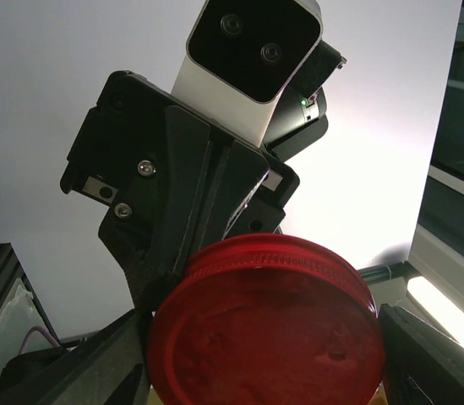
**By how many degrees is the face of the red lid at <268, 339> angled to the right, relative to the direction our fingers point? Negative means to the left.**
0

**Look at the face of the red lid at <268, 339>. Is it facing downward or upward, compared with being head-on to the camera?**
down

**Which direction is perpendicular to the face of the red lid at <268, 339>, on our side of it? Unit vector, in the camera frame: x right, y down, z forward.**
[-0.09, 0.28, -0.96]

